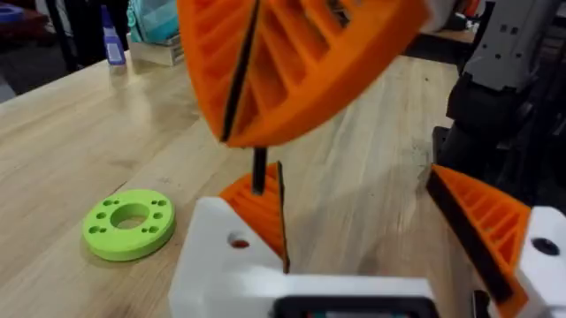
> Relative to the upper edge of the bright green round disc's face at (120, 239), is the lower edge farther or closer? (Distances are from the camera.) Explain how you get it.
Normal (right, down, forward): x=0.09, y=-0.79, z=-0.60
Result: Closer.
